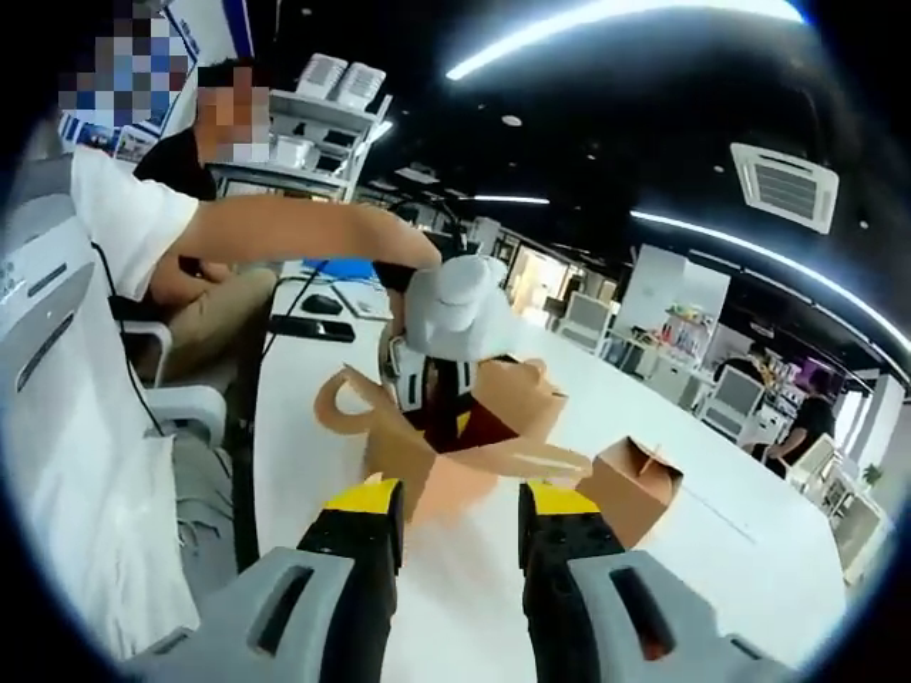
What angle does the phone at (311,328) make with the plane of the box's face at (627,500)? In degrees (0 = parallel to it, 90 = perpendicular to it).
81 degrees.
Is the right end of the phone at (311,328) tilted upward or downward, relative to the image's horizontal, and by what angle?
6 degrees downward.
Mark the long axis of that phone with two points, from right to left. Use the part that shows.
(355,333) and (268,323)
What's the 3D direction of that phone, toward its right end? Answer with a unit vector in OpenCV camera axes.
x=0.86, y=0.10, z=0.51
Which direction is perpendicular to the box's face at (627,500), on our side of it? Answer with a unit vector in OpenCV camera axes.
x=-0.77, y=-0.07, z=-0.63
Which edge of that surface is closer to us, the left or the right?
The right edge.
